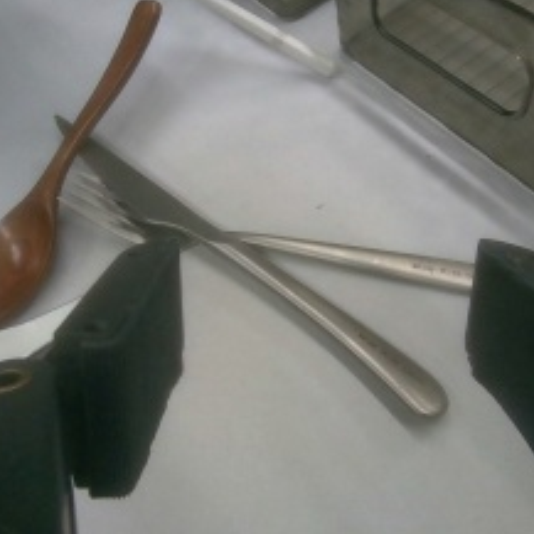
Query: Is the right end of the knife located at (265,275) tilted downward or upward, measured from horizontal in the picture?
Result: Down
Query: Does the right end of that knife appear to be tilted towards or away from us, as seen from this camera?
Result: Towards
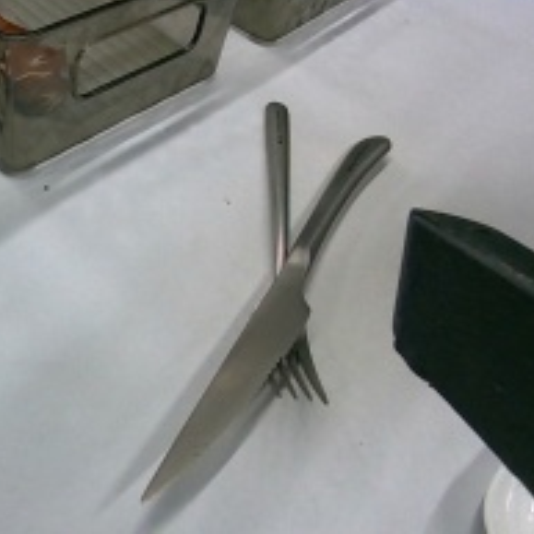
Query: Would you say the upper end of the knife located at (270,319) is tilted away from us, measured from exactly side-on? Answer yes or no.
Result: Yes
